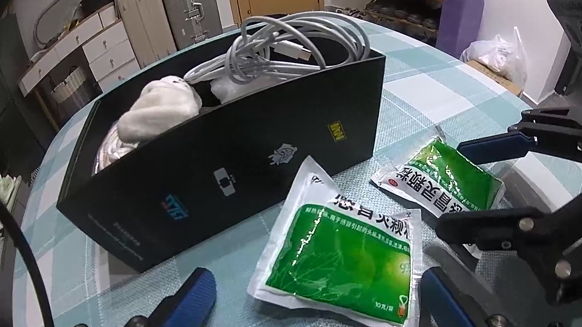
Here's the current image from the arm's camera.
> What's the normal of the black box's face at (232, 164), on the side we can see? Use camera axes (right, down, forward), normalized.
x=0.45, y=0.60, z=-0.67
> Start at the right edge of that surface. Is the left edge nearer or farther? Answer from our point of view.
Nearer.
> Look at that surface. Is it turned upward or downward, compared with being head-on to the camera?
Down.
